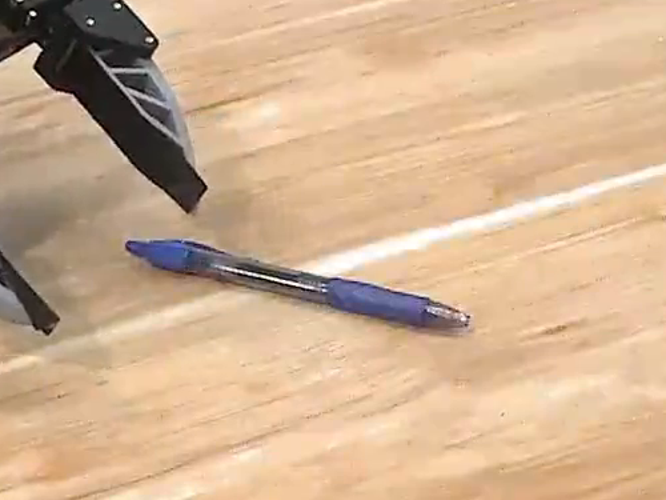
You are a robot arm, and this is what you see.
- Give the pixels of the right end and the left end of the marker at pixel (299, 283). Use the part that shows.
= (470, 323) and (126, 243)
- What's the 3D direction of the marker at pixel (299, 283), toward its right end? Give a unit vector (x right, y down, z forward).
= x=0.91, y=0.20, z=-0.36
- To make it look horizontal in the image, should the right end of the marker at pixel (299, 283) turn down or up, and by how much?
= Turn it up by 13°.
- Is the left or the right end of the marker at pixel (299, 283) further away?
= Left.
